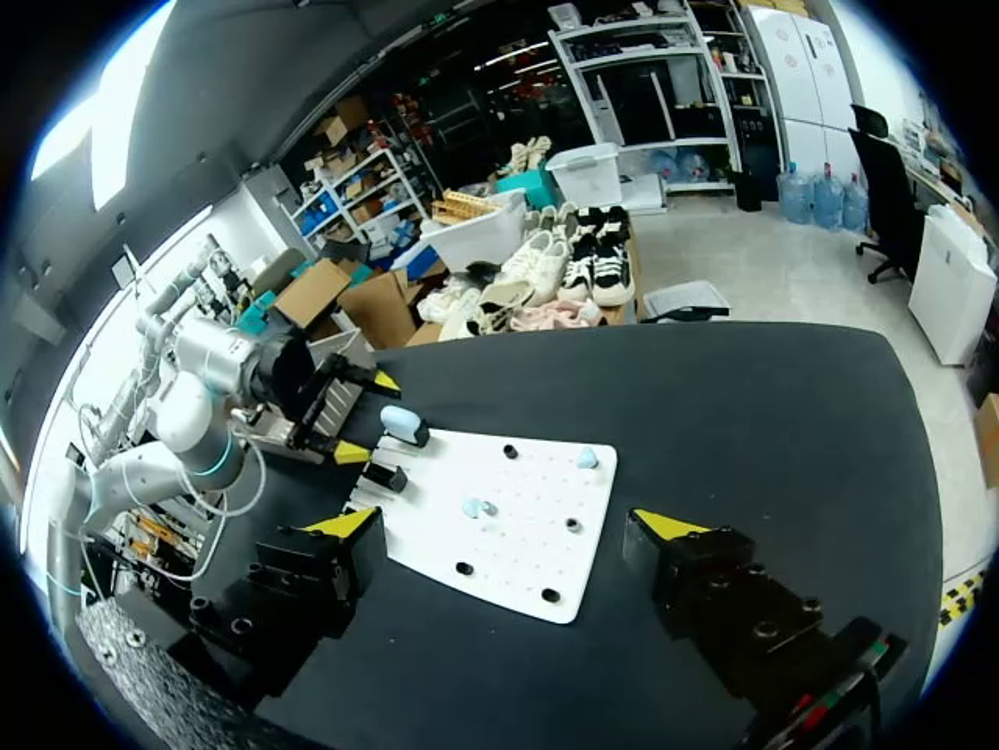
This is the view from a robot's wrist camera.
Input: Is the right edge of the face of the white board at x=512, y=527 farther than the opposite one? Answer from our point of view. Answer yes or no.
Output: no
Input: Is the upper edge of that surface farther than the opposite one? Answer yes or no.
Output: yes
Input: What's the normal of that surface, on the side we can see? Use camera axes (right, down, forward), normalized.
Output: (-0.39, -0.67, -0.63)
